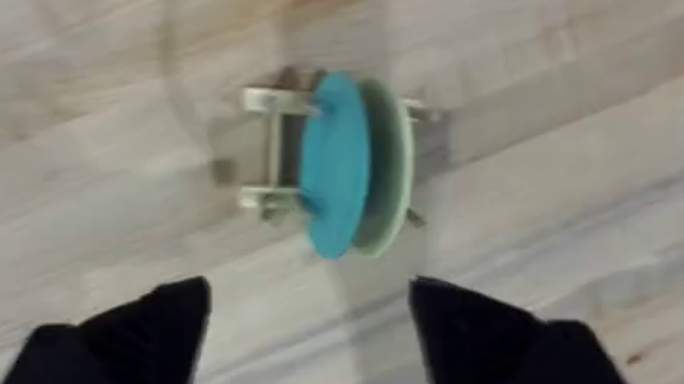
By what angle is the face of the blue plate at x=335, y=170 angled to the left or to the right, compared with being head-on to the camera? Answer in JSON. {"direction": "left", "degrees": 68}
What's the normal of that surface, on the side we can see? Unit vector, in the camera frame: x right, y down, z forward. (-0.92, -0.04, -0.38)
